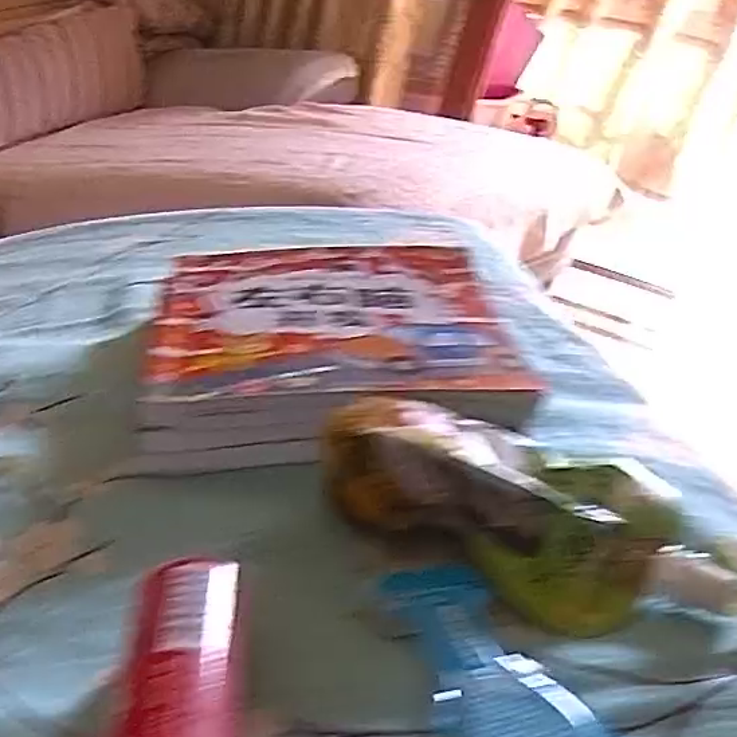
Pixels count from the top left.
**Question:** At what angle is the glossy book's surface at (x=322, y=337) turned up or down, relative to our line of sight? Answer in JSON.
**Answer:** {"direction": "up", "degrees": 66}

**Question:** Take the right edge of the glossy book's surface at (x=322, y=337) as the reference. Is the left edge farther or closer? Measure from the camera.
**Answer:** closer

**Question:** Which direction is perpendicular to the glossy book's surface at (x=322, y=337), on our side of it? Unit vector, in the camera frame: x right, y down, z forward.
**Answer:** x=0.11, y=-0.89, z=-0.43

